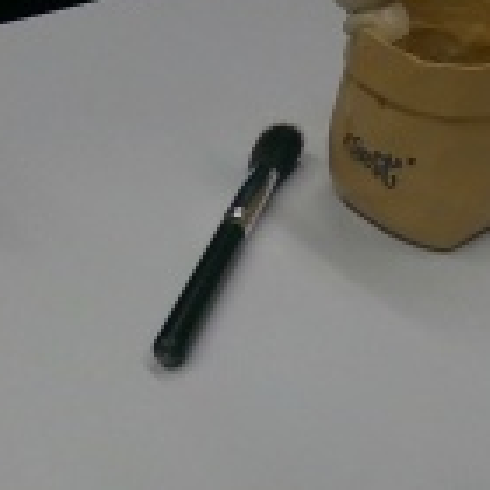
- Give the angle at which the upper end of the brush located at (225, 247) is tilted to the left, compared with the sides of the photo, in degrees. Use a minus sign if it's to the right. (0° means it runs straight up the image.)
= -29
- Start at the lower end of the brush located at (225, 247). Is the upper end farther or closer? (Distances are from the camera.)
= Farther
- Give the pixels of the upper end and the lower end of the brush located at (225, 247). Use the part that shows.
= (292, 125) and (161, 365)
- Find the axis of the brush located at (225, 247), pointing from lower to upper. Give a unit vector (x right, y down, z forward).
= x=0.30, y=-0.58, z=0.76
